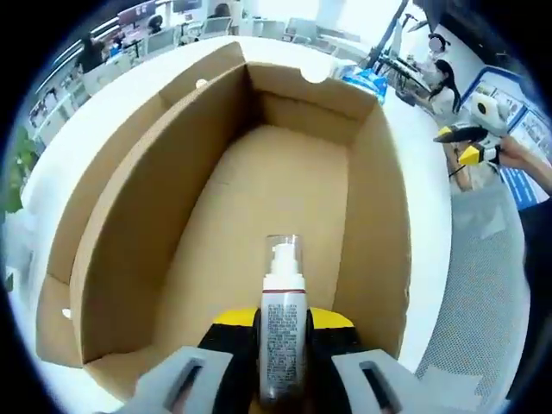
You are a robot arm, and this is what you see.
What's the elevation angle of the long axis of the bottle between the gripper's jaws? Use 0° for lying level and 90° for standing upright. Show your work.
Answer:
Ends: lower (x=280, y=405); upper (x=284, y=234)
Axis, upper to lower (right, down, forward): (-0.05, 0.79, -0.61)
Up: (0.14, -0.45, -0.88)
Result: 10°
